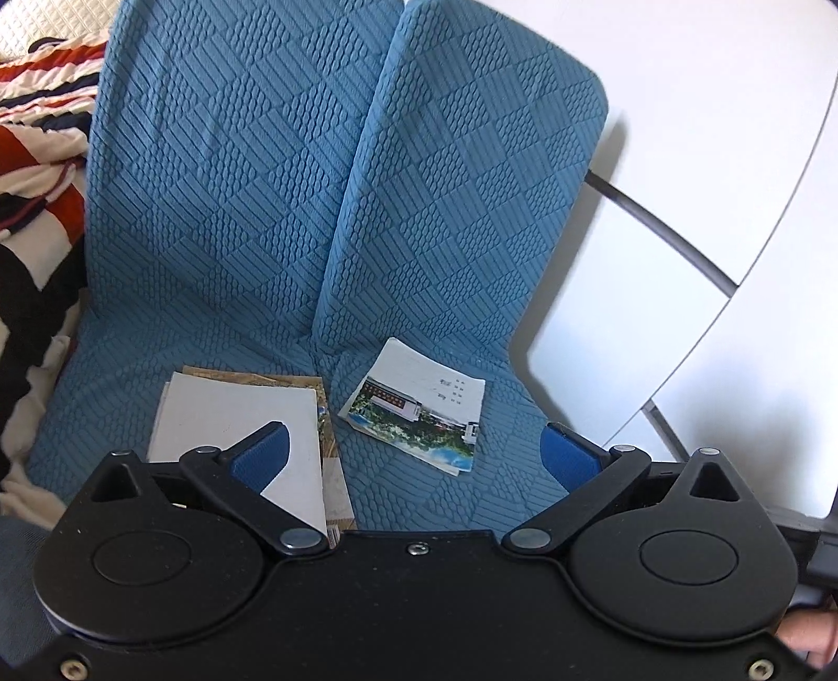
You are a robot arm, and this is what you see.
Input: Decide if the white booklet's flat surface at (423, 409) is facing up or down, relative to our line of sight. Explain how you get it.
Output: Normal (right, down, forward): x=0.34, y=-0.74, z=-0.57
Result: Up
